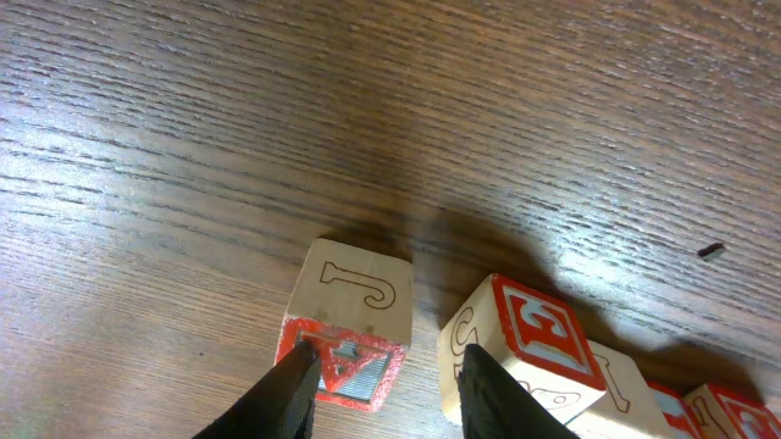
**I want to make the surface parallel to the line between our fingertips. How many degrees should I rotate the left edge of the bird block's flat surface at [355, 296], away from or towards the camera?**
Turn it away from the camera by 15°.

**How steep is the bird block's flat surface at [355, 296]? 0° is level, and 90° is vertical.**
87°.

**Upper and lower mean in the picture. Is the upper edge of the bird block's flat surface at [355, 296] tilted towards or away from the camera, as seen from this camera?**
Away.

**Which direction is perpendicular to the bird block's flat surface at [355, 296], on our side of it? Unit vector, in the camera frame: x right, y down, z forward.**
x=0.26, y=-0.77, z=-0.58

